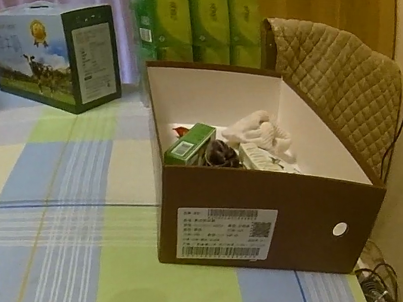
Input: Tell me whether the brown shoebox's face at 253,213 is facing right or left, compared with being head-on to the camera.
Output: Right
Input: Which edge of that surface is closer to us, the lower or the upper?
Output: Upper
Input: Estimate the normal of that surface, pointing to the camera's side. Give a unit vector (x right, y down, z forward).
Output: (0.15, 0.46, -0.87)
